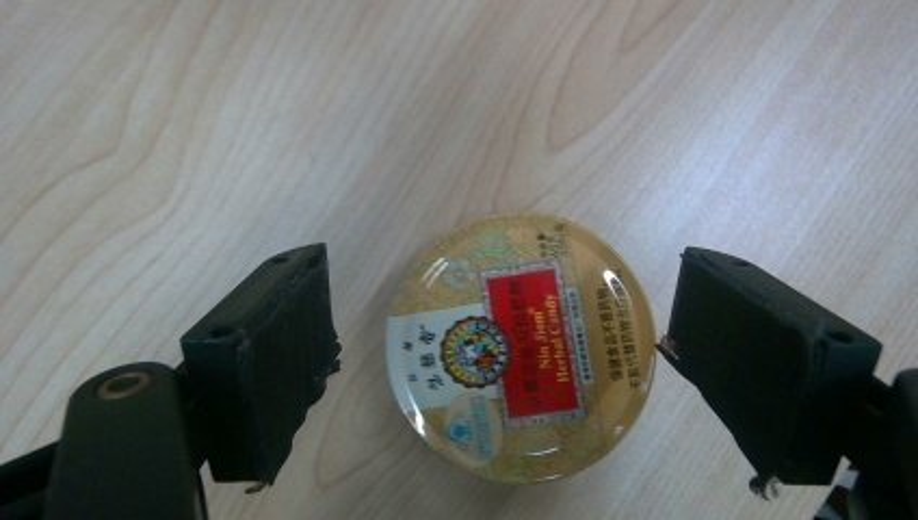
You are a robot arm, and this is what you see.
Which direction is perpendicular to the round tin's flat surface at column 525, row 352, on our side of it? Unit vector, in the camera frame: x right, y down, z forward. x=-0.07, y=-0.09, z=-0.99
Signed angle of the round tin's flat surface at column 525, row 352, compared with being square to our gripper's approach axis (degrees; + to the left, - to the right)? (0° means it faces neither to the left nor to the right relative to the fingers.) 4
